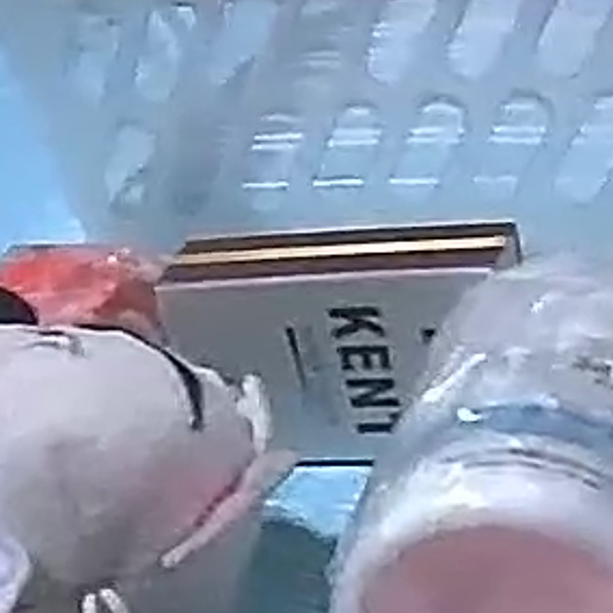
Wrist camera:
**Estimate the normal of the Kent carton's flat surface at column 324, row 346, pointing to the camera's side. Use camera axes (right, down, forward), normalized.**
(-0.25, 0.53, -0.81)

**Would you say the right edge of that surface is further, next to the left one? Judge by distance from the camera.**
No

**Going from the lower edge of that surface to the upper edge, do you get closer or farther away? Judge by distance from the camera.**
Closer

